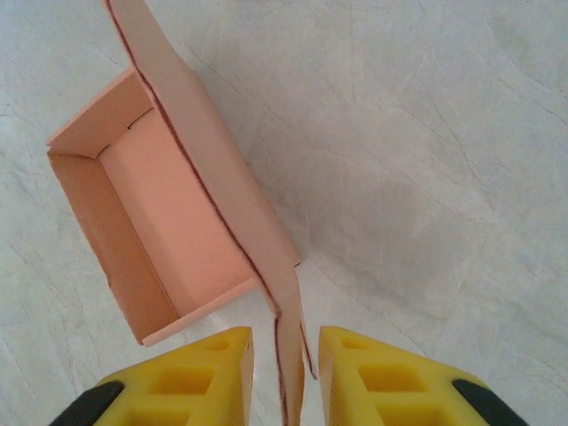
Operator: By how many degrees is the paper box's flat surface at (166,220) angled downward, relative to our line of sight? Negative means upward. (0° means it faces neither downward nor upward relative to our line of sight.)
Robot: 3
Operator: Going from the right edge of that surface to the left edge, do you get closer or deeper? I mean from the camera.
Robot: deeper
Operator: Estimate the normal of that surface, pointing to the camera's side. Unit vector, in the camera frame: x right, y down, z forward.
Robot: [-0.28, 0.03, -0.96]
